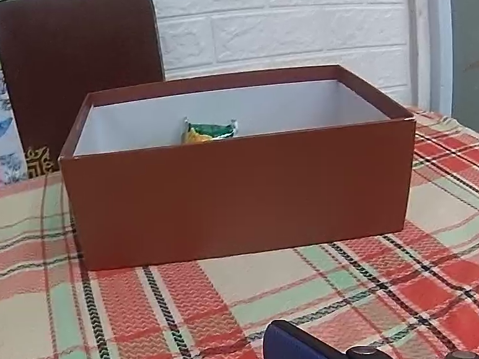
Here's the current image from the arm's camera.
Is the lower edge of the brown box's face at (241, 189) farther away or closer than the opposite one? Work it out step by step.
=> Normal (right, down, forward): x=0.19, y=0.46, z=-0.87
Result: Farther away
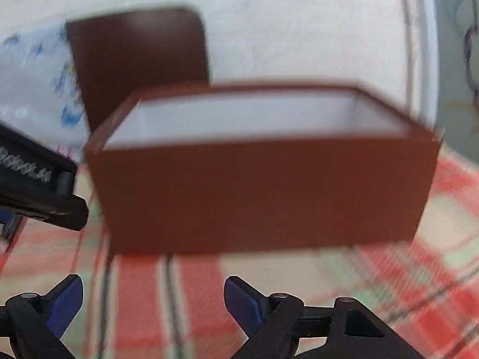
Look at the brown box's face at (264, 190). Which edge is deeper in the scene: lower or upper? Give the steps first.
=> Normal (right, down, forward): x=0.04, y=0.52, z=-0.85
Result: Lower
